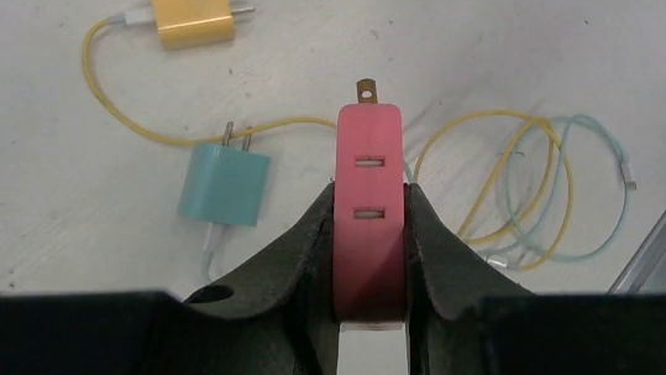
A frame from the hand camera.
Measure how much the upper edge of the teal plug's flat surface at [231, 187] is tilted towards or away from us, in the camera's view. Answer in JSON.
{"direction": "towards", "degrees": 6}
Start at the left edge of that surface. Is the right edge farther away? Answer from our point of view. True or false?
True.
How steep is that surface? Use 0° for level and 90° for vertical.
22°.
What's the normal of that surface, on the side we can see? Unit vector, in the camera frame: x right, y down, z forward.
(0.53, 0.09, -0.84)
